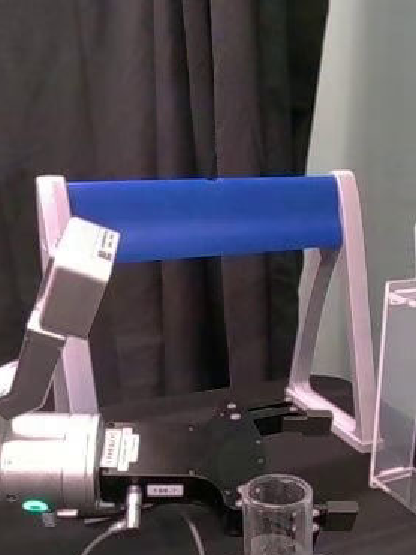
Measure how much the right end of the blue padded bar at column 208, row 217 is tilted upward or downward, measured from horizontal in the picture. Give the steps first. Ends: right column 342, row 211; left column 71, row 223
Result: 3 degrees up
